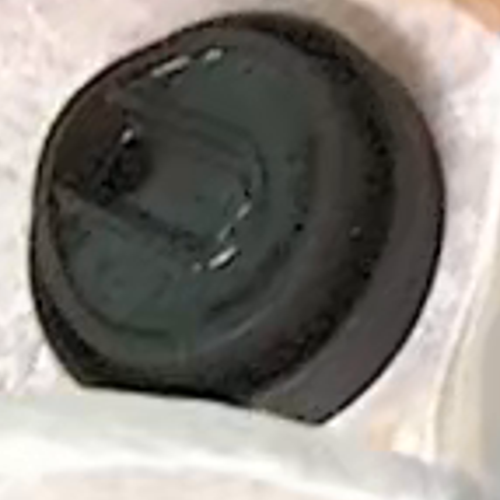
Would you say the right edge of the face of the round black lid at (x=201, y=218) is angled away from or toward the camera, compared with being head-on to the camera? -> toward
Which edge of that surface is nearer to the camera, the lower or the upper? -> lower
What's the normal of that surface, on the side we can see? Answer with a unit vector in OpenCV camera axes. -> (-0.48, -0.32, -0.82)
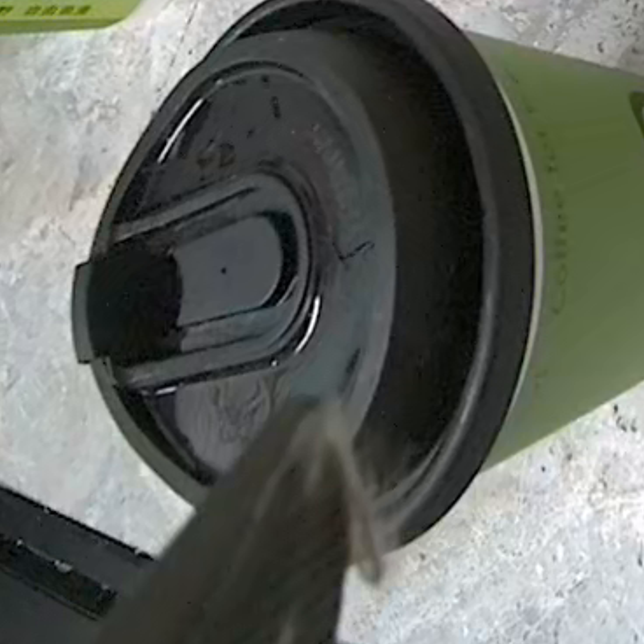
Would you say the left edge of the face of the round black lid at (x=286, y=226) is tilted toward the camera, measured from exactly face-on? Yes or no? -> no
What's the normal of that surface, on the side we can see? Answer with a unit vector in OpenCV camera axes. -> (-0.71, 0.05, -0.70)
